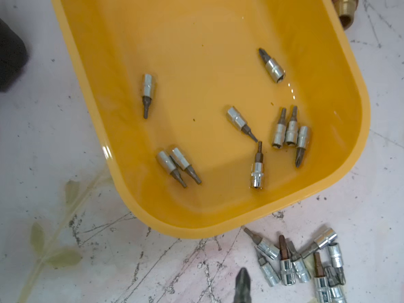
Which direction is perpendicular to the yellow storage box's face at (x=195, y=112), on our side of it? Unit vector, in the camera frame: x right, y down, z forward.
[-0.13, -0.26, -0.96]
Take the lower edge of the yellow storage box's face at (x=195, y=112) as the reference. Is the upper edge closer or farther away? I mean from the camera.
Farther away.
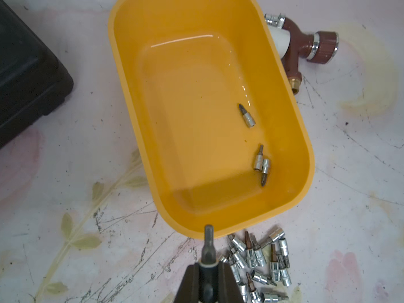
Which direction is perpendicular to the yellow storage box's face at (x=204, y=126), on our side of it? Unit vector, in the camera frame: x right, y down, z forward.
[0.13, -0.22, -0.97]
